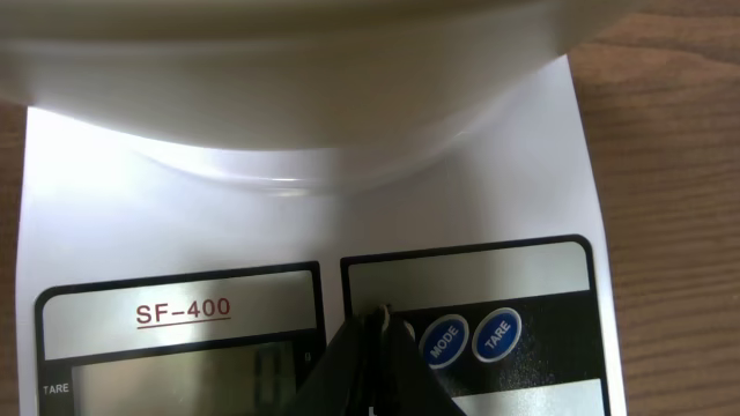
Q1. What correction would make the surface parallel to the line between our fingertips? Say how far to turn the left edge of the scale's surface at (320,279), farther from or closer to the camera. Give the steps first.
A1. Normal (right, down, forward): (0.08, -0.11, -0.99)
Line between the fingertips: (1.00, 0.01, -0.01)
Result: Turn it farther from the camera by 5 degrees.

